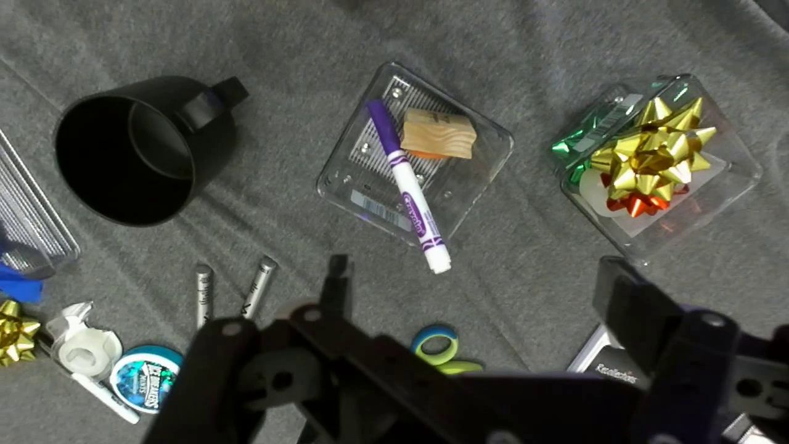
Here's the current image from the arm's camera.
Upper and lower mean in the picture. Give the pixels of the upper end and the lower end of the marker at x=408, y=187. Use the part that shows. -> x=373, y=99 and x=442, y=272
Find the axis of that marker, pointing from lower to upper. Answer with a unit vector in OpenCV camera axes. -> [-0.34, -0.90, 0.28]
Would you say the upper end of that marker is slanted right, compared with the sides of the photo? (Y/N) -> N
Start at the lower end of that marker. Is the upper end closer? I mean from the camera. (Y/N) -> N
